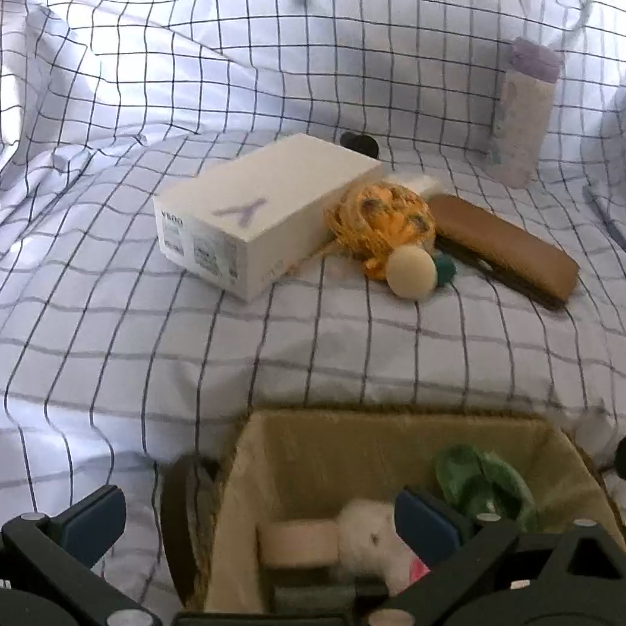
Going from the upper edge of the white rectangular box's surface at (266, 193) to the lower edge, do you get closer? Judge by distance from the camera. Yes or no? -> Yes
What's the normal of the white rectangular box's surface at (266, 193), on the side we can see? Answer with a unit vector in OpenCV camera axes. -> x=0.11, y=-0.71, z=-0.70
